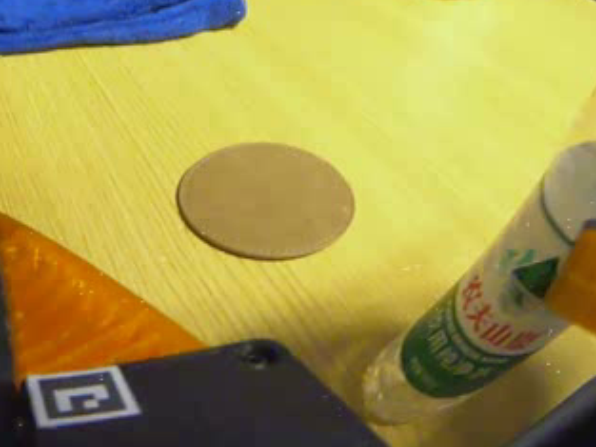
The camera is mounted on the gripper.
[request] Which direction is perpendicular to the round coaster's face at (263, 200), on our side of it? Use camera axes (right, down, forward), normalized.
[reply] x=0.26, y=-0.66, z=-0.70
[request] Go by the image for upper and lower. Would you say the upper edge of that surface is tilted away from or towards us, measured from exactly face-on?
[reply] away
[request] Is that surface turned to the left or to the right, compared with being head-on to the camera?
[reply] right
